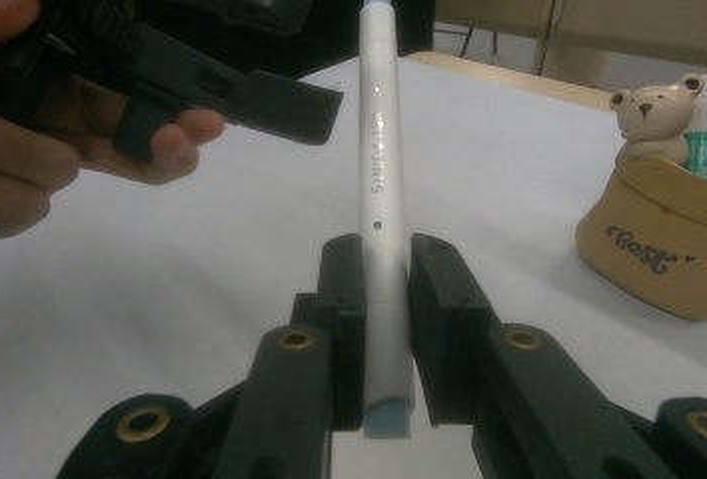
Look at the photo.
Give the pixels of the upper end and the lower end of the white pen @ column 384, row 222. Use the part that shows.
column 375, row 0 and column 392, row 438
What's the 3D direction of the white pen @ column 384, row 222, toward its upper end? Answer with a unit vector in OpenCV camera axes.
[0.00, -0.88, 0.47]
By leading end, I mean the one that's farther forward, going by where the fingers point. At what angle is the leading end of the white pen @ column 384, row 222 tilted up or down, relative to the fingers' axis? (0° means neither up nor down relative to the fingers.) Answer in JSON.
{"direction": "up", "degrees": 44}
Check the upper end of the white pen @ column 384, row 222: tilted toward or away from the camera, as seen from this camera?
Away
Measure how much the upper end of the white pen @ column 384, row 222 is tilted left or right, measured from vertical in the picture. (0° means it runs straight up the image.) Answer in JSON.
{"direction": "left", "degrees": 2}
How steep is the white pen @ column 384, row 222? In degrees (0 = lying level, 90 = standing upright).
22°
